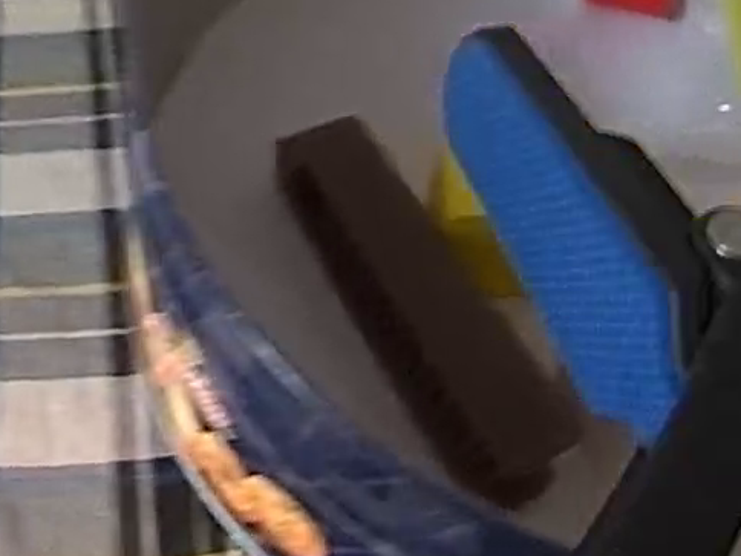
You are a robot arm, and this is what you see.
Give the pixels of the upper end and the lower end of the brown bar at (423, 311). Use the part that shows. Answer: (300, 125) and (543, 493)
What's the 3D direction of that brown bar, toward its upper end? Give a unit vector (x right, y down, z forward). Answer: (-0.47, -0.74, 0.48)
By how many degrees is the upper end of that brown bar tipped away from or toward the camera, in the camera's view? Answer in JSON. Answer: {"direction": "away", "degrees": 27}
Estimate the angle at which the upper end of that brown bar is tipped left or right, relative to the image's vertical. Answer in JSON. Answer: {"direction": "left", "degrees": 33}
